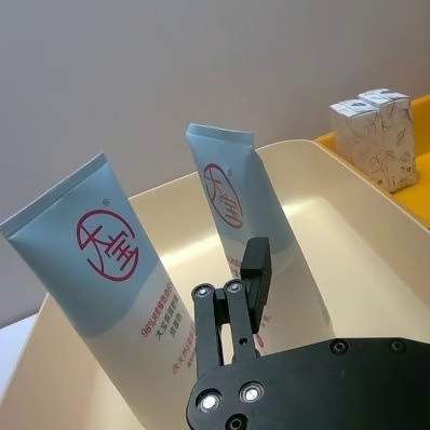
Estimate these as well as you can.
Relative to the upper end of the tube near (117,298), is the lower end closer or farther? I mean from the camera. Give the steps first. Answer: Ends: lower (189,421); upper (46,174)
Axis, upper to lower (right, down, forward): [0.41, 0.88, 0.23]
Result: Farther
